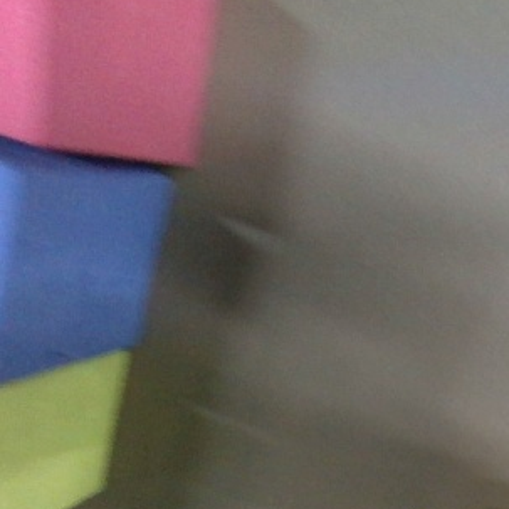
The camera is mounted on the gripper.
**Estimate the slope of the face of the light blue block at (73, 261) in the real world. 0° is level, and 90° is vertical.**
89°

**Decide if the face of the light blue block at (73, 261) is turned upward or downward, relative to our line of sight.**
down

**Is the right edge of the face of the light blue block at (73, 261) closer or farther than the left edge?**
farther

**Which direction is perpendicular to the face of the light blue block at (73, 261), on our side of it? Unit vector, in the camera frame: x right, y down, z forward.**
[0.82, 0.38, -0.42]

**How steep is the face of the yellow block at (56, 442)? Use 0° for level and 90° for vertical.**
90°

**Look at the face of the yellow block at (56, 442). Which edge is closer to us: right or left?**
left

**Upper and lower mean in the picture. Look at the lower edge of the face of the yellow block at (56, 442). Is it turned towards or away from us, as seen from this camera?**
away

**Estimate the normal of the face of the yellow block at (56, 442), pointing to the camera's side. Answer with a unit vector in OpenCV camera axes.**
[0.84, 0.34, -0.42]

